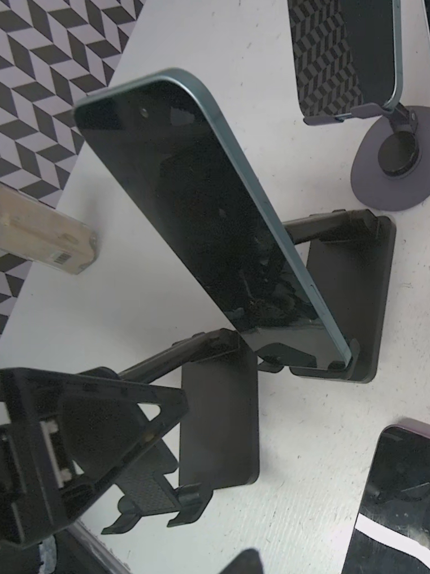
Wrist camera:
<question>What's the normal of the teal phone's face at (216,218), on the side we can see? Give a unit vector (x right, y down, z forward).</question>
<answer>[-0.52, 0.68, -0.52]</answer>
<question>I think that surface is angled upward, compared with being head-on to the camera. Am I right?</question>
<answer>no</answer>
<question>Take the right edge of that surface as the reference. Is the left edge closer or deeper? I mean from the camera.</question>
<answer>deeper</answer>
